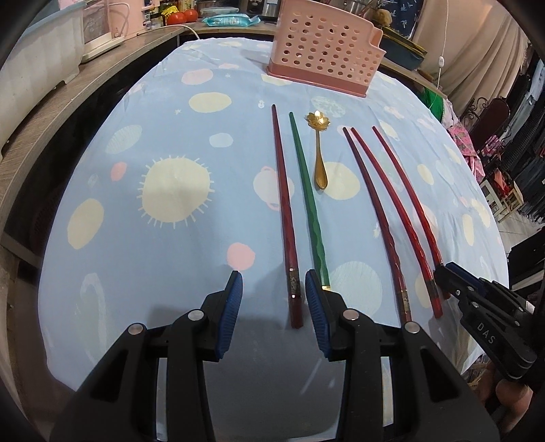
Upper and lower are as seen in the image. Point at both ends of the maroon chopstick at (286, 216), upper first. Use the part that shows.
(273, 104) and (297, 328)

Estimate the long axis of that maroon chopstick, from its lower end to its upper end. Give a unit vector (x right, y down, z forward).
x=-0.06, y=-0.89, z=0.46

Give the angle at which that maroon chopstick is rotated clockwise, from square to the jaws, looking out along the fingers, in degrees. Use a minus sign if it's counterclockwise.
-5

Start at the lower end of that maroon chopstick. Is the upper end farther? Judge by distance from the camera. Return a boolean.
true

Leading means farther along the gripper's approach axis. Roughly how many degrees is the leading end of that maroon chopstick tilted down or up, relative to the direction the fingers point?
47° up

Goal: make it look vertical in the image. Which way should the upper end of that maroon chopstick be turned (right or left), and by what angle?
turn it 6° right

